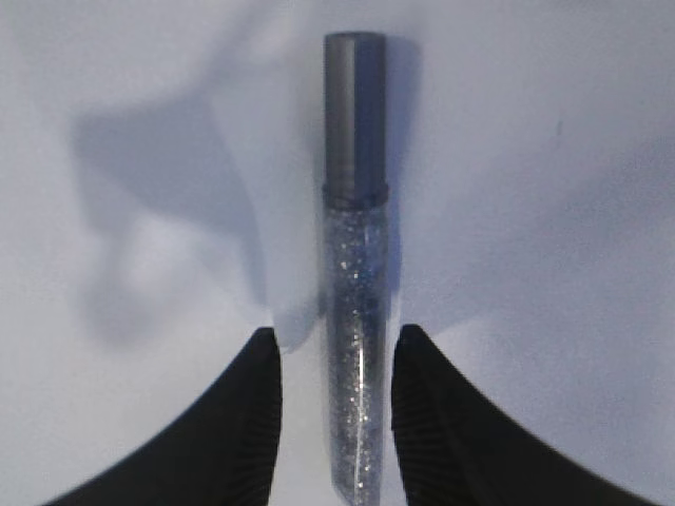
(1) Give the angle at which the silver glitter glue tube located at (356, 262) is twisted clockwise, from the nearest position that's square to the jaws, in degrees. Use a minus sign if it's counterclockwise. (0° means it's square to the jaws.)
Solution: -1
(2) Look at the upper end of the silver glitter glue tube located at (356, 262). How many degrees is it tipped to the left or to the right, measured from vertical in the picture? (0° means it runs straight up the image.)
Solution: 0 degrees
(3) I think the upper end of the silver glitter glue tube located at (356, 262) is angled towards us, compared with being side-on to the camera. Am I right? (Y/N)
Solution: Y
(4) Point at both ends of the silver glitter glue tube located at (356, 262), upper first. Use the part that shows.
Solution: (356, 32) and (356, 505)
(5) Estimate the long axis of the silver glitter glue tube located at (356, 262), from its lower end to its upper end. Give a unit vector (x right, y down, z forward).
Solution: (-0.02, -0.88, -0.48)
